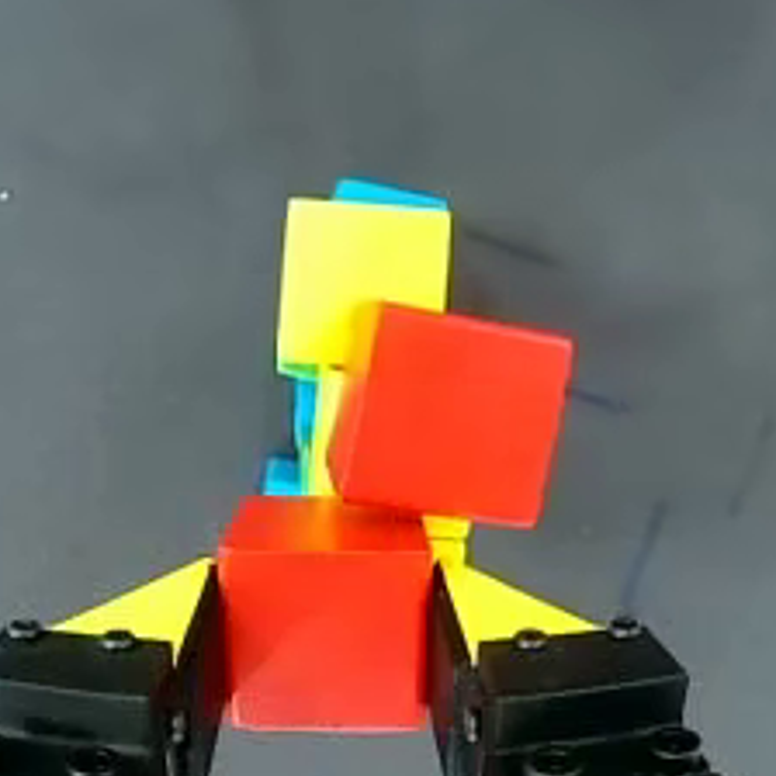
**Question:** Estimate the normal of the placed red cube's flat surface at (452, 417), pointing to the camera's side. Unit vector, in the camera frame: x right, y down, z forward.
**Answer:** (0.10, 0.20, -0.97)

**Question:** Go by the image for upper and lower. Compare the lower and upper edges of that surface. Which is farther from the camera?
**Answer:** The lower edge

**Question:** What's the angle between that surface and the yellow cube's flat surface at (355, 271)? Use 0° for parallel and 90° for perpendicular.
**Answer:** 4°

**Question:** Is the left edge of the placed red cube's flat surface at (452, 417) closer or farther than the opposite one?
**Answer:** Closer

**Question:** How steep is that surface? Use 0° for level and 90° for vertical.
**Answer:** 6°

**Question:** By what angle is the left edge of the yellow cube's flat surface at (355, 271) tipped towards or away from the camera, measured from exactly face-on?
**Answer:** 5° towards the camera

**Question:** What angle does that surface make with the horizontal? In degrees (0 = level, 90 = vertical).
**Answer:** 2°

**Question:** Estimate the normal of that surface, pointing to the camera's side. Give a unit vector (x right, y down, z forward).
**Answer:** (0.13, 0.14, -0.98)

